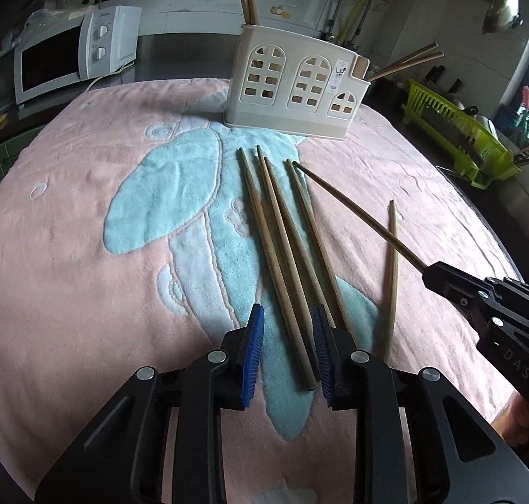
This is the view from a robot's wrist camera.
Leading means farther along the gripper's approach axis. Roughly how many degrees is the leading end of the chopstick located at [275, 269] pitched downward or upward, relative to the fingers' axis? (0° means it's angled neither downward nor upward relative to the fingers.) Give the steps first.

Ends: upper [240, 147]; lower [313, 389]
Axis, lower to upper (right, down, forward): [-0.23, -0.81, 0.54]
Fingers: [0.09, -0.27, 0.96]
Result: 42 deg up

